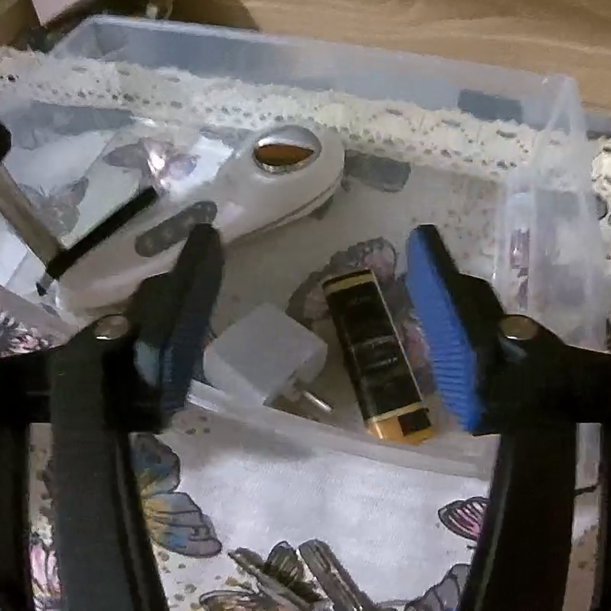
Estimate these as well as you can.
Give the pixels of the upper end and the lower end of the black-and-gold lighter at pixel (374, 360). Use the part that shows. (343, 273) and (405, 447)
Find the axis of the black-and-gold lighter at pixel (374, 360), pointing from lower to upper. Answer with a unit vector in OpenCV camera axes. [-0.24, -0.88, 0.42]
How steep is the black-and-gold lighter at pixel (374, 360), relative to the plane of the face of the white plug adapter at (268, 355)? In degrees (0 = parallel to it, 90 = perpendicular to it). 14°
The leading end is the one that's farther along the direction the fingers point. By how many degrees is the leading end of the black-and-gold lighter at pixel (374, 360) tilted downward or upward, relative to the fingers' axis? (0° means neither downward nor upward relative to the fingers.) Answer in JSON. {"direction": "up", "degrees": 28}
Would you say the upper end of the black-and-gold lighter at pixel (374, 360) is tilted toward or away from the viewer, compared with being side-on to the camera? away
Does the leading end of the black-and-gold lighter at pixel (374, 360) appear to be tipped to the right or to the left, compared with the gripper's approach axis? left
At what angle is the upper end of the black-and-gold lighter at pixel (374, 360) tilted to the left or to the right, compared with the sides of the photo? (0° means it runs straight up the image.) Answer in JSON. {"direction": "left", "degrees": 20}
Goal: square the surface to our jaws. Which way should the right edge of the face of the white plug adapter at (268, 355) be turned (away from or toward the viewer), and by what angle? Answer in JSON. {"turn": "toward", "degrees": 6}
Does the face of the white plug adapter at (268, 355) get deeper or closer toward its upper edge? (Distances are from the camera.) deeper
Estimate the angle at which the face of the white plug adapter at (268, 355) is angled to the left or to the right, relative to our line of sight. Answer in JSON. {"direction": "right", "degrees": 3}
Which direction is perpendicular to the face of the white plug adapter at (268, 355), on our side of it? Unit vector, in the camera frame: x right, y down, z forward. [0.09, -0.66, -0.74]
